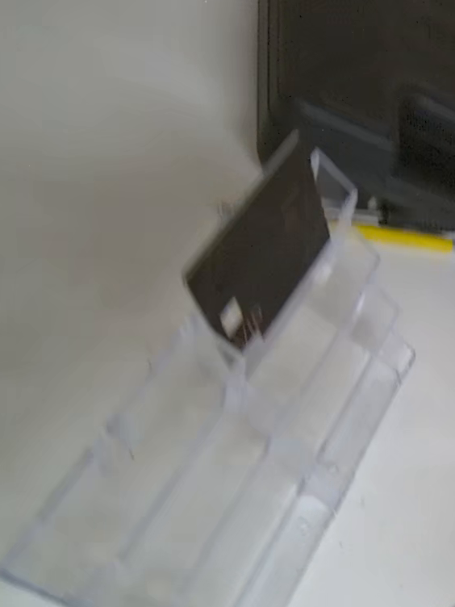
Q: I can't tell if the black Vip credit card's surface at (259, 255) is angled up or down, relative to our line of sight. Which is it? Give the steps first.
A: Normal (right, down, forward): x=0.75, y=0.17, z=-0.64
Result: Down
